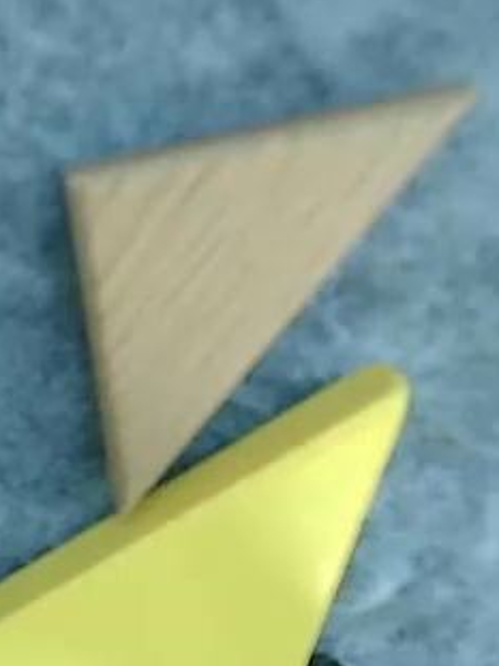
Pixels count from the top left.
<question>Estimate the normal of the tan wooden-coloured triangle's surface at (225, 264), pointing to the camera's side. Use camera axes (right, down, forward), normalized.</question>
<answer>(0.27, 0.29, -0.92)</answer>
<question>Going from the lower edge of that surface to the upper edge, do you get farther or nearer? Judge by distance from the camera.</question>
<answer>nearer</answer>
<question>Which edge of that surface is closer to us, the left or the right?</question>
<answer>left</answer>
